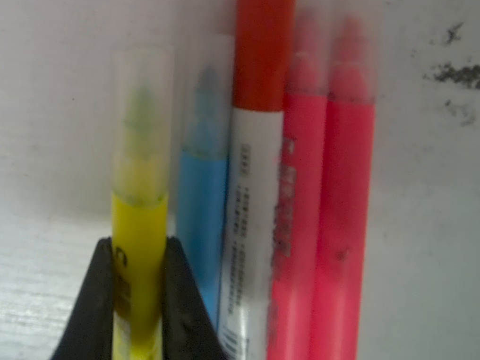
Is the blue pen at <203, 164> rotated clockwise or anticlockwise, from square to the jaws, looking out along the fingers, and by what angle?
Clockwise by 3 degrees
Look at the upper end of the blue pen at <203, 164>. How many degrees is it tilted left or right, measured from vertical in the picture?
Right by 2 degrees
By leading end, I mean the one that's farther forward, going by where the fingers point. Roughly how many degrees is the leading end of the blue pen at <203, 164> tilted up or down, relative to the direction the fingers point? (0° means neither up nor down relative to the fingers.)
Up by 60 degrees
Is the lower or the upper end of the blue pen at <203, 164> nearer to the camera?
The upper end
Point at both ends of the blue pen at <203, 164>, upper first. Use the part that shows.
<207, 34> and <198, 323>
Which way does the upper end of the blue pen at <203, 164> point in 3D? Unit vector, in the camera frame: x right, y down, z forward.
x=0.07, y=-0.97, z=-0.22
